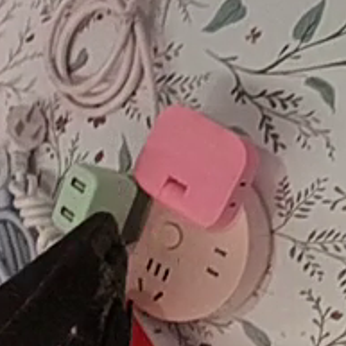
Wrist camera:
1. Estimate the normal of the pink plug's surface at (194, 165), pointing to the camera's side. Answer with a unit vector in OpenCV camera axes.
(-0.56, -0.12, -0.82)
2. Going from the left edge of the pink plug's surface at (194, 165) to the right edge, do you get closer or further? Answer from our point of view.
closer
